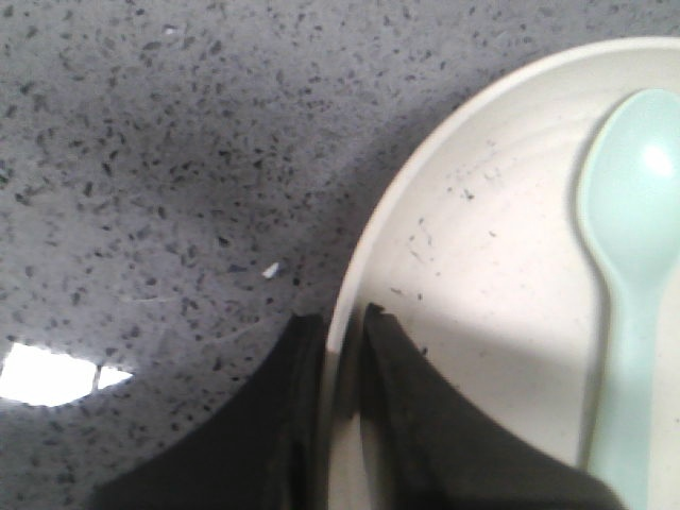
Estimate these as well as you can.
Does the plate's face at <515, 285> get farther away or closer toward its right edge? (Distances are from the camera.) Farther away
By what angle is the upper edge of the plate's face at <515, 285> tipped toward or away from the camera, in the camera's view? 3 degrees toward
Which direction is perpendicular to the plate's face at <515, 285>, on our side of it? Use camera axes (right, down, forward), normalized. (0.23, 0.00, -0.97)
